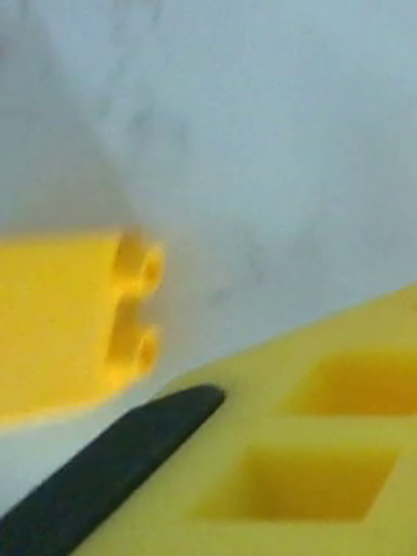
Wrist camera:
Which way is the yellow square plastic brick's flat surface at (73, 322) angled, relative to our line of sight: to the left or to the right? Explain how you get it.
Normal (right, down, forward): [0.49, 0.16, -0.86]
Result: to the right

